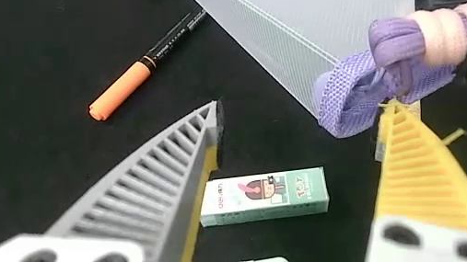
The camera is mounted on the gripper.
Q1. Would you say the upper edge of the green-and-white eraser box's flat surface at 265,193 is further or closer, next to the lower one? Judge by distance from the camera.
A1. further

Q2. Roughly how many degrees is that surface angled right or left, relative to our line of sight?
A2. 6 deg left

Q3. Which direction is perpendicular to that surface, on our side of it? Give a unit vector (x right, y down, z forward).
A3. x=-0.16, y=-0.50, z=-0.85

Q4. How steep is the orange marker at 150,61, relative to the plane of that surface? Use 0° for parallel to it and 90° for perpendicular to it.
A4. 7 deg

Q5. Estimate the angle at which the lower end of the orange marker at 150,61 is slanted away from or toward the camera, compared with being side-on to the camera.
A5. 29 deg toward the camera

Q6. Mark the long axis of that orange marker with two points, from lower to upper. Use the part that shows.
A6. 93,118 and 202,8

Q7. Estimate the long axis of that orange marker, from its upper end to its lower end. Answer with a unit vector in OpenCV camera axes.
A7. x=-0.50, y=0.73, z=-0.47

